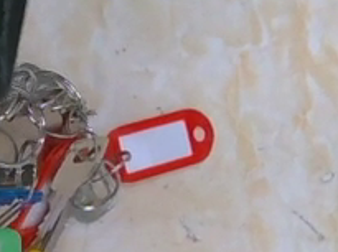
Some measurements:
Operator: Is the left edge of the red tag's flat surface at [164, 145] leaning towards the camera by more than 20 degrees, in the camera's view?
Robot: yes
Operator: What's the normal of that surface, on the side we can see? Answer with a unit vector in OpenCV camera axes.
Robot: [0.54, -0.09, -0.84]
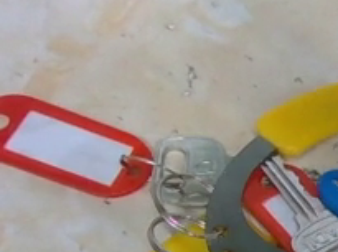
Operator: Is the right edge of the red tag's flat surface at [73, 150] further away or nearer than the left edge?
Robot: nearer
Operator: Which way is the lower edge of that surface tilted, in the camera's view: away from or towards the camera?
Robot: towards
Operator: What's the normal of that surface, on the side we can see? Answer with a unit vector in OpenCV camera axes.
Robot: [-0.10, -0.48, -0.87]
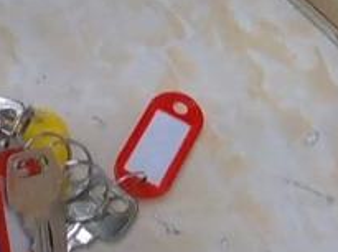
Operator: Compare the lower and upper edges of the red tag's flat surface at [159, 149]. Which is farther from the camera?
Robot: upper
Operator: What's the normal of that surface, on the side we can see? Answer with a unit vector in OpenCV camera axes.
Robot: [0.27, -0.44, -0.86]
